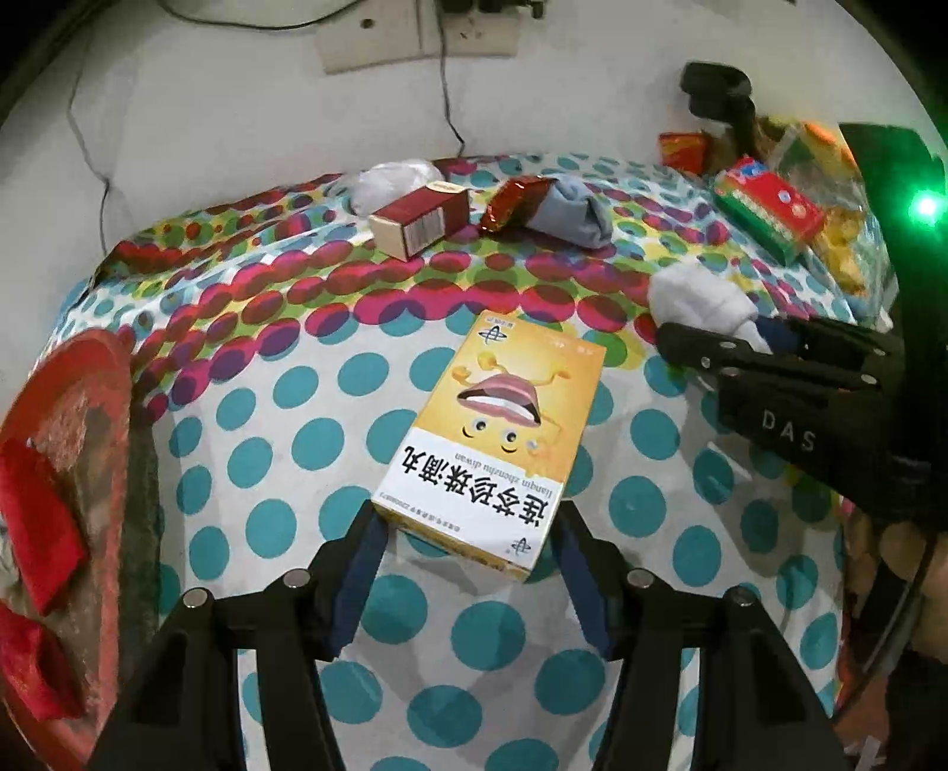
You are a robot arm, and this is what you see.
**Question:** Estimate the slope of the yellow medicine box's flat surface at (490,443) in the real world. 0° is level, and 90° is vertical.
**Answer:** 1 deg

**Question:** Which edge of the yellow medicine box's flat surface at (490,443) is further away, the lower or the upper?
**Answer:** The upper edge

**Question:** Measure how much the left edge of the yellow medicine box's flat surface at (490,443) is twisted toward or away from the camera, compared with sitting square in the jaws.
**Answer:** Away from the camera by 3 deg

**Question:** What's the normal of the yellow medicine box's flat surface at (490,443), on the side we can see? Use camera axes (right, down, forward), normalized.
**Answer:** x=-0.02, y=-0.58, z=-0.81

